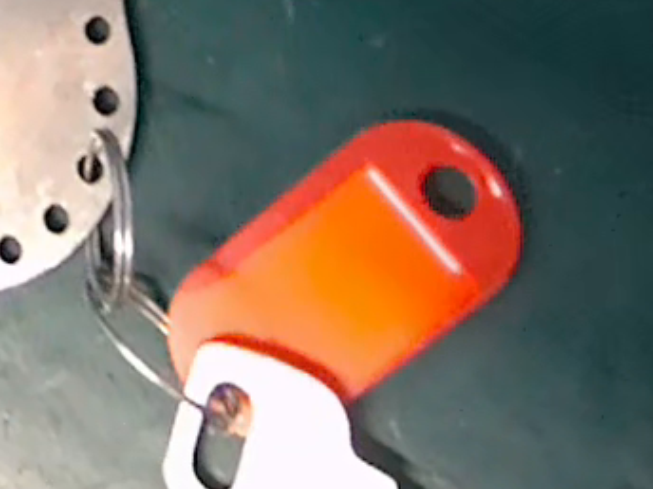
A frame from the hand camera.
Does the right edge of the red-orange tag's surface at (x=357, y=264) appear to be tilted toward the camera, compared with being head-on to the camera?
Yes.
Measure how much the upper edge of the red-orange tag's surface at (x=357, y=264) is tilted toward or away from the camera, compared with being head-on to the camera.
5° toward.
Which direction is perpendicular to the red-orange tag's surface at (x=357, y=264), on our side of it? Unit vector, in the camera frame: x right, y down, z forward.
[-0.20, 0.08, -0.98]
